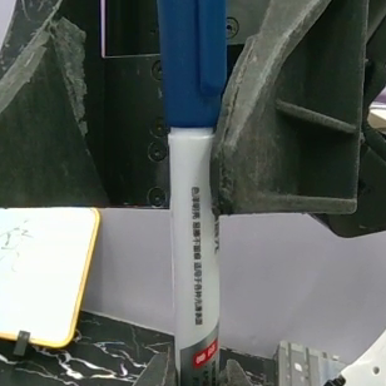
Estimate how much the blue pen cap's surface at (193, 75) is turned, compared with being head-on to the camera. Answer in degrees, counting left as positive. -3
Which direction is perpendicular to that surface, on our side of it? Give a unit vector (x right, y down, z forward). [0.05, 0.22, -0.97]
